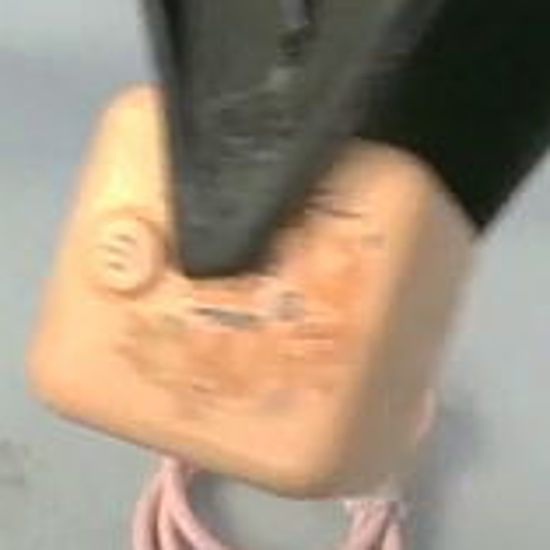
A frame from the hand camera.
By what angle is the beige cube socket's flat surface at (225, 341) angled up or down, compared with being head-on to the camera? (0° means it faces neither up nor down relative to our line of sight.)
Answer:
4° up
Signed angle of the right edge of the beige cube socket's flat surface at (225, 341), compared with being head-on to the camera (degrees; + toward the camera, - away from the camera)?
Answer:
17
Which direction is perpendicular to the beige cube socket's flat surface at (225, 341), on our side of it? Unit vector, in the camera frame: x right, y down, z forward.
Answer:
(-0.26, -0.11, -0.96)
